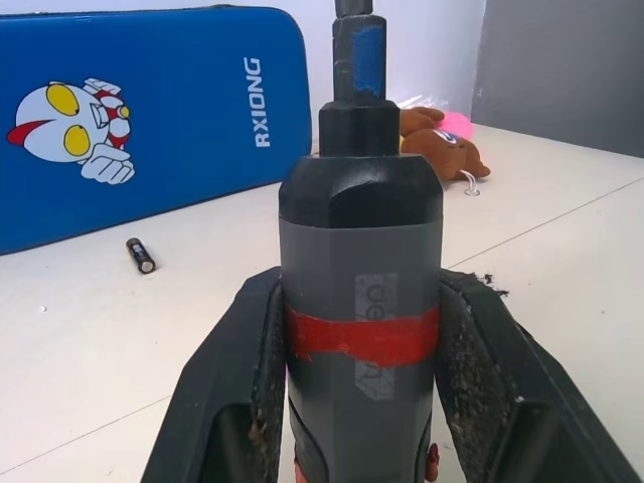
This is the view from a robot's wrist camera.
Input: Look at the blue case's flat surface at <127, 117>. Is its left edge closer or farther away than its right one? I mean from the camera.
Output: closer
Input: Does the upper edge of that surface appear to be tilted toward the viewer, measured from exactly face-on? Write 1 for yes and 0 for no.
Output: 1
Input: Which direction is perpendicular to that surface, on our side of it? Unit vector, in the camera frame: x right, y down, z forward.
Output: [0.57, 0.40, -0.72]
